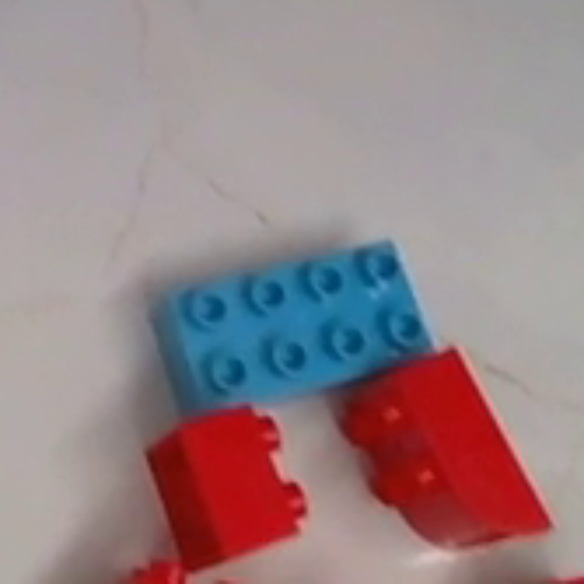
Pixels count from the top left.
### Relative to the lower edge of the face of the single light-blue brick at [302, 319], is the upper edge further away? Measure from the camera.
yes

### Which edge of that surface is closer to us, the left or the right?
the left edge

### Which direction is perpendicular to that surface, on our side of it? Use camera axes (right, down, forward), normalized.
(0.33, -0.31, -0.89)

